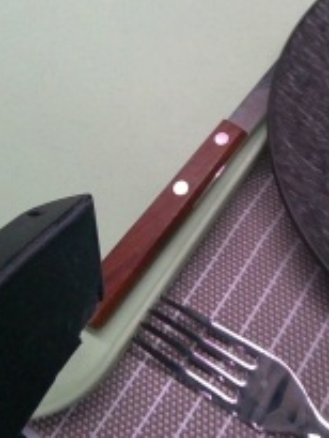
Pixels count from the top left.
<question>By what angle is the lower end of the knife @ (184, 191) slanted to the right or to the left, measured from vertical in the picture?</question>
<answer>to the left by 39°</answer>
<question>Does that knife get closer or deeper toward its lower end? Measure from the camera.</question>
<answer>closer</answer>
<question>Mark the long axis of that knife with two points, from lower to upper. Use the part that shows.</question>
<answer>(81, 320) and (278, 74)</answer>
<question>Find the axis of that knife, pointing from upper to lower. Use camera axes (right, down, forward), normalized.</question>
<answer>x=-0.61, y=0.78, z=-0.15</answer>
